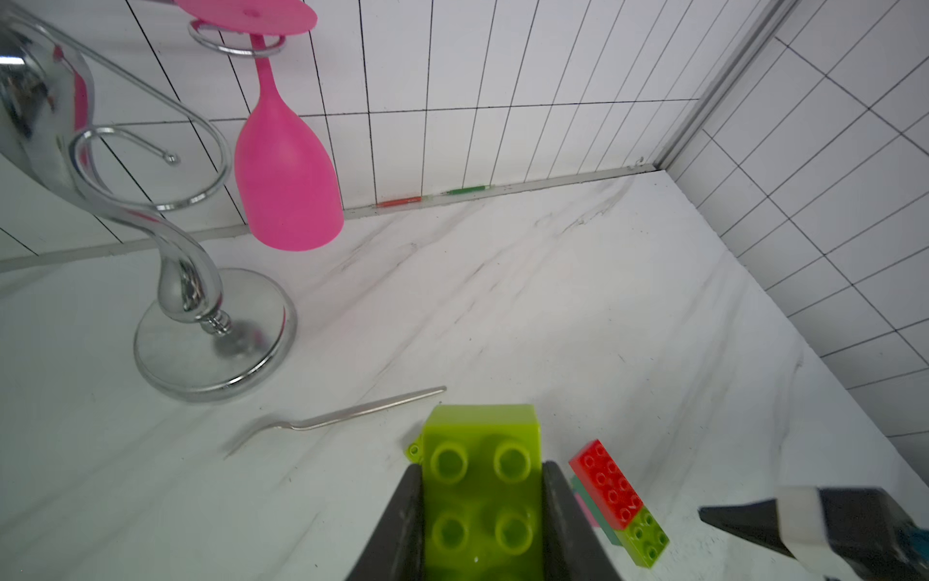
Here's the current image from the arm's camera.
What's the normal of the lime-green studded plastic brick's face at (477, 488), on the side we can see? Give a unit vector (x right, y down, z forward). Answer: [-0.02, -0.16, -0.99]
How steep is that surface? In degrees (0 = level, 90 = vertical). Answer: 25 degrees
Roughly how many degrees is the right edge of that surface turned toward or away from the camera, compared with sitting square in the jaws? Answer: Away from the camera by 2 degrees
